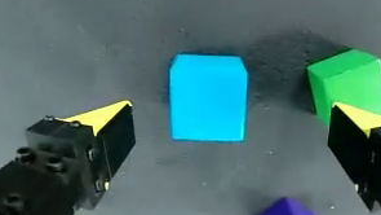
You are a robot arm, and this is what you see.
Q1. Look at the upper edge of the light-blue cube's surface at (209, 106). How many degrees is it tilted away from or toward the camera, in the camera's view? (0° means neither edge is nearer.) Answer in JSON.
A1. {"direction": "toward", "degrees": 15}

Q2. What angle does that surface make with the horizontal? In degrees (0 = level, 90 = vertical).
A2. 6°

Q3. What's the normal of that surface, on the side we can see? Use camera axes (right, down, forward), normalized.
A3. (-0.03, 0.27, -0.96)

